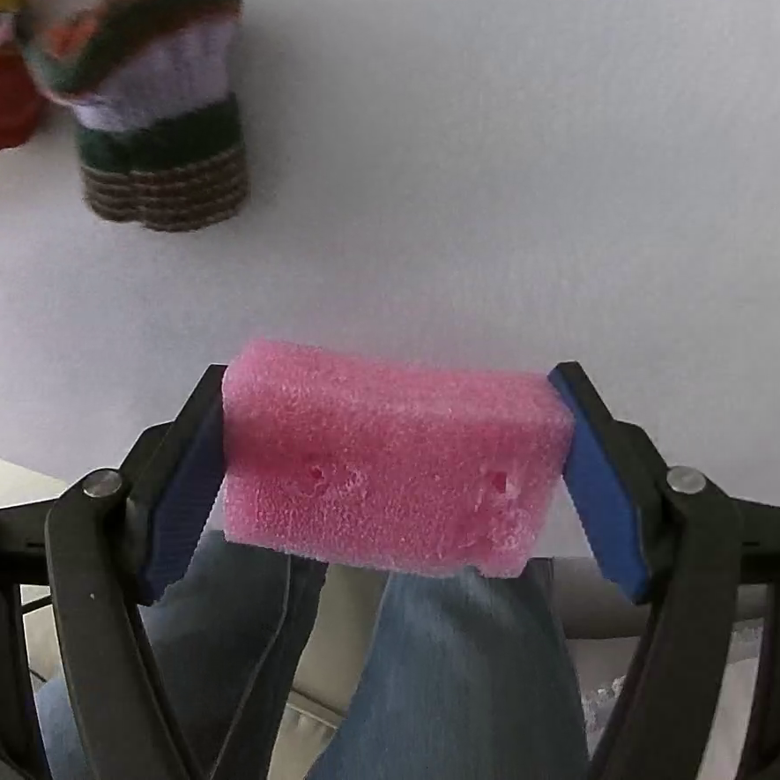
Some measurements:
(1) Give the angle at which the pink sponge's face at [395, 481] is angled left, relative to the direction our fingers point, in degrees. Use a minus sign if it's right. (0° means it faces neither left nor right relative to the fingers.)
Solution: 2
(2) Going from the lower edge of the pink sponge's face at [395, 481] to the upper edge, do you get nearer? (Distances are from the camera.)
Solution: yes
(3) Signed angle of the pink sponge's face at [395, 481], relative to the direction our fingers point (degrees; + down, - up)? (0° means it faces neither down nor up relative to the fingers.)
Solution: -7
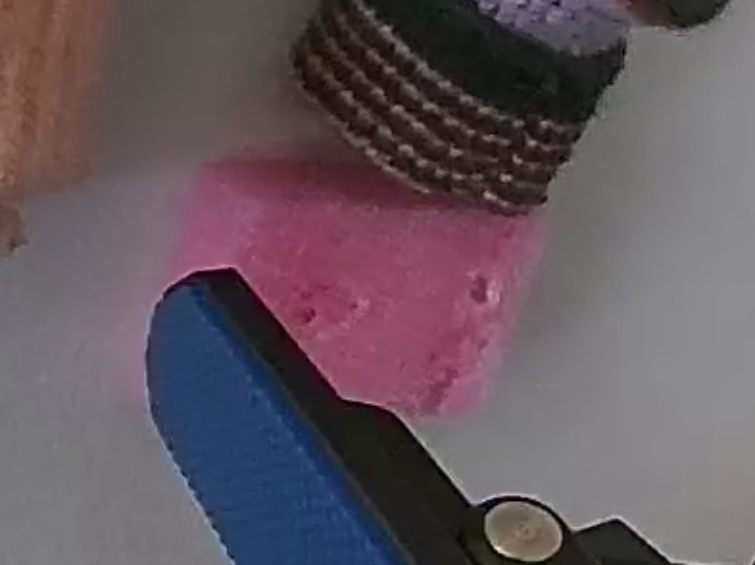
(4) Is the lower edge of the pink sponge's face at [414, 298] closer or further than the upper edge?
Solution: further
